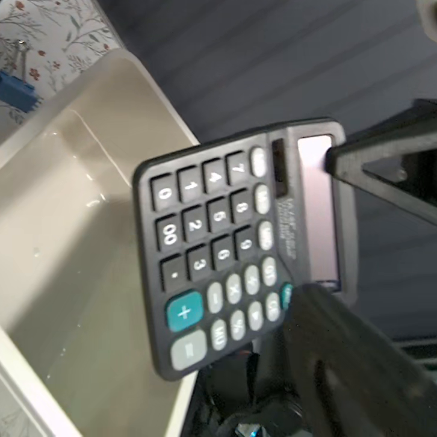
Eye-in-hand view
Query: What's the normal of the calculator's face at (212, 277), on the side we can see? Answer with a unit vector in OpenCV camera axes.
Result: x=0.58, y=0.30, z=-0.76
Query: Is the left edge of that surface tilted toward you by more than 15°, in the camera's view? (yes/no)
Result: yes
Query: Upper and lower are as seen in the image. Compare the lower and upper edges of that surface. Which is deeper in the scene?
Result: lower
